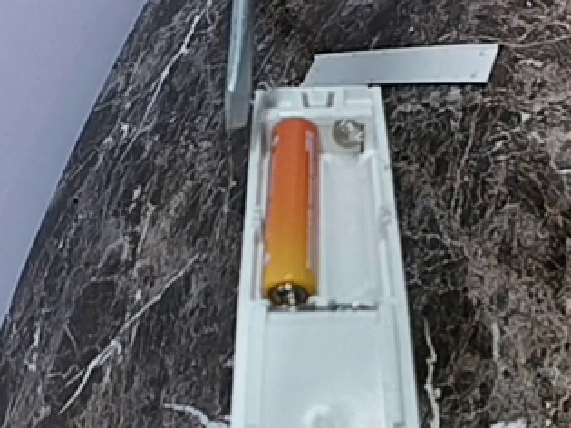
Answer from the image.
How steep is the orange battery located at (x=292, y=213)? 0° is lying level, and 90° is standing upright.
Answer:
5°
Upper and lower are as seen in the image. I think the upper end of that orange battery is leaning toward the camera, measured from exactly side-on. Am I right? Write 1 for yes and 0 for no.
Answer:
0
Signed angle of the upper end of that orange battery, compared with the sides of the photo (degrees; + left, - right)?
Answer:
-2
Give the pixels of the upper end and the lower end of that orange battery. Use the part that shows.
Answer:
(x=295, y=120) and (x=290, y=306)
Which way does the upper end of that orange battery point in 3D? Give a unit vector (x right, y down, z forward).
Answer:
x=0.03, y=-0.76, z=0.65
